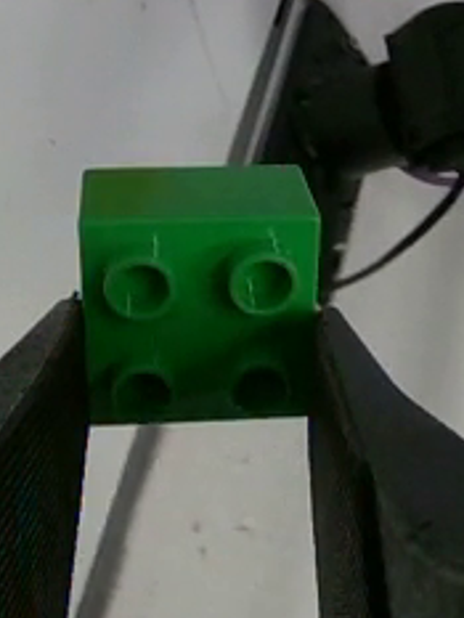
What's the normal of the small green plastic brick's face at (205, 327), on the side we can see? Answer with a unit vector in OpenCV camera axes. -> x=0.10, y=0.42, z=-0.90
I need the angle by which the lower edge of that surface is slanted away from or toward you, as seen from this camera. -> away from me by 26 degrees
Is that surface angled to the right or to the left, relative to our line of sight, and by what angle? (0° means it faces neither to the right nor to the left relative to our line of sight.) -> to the right by 5 degrees
